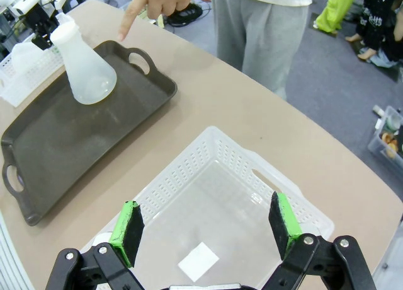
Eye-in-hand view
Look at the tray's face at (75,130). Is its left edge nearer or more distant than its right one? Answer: More distant
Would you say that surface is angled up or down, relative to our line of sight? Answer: Up
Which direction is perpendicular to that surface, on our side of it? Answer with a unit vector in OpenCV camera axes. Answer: x=-0.08, y=-0.44, z=-0.89
